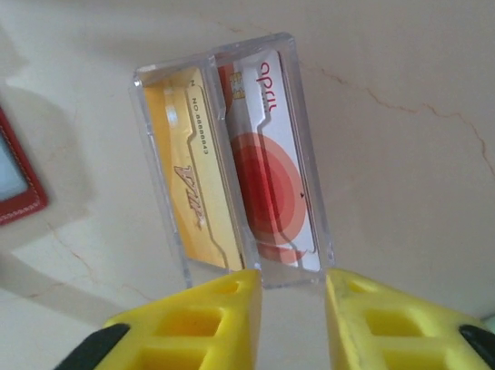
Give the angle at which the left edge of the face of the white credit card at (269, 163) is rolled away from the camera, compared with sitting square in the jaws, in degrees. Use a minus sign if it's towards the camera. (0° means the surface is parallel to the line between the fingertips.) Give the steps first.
Normal (right, down, forward): x=-0.64, y=0.29, z=-0.72
Line between the fingertips: x=0.99, y=0.01, z=-0.12
Result: 33
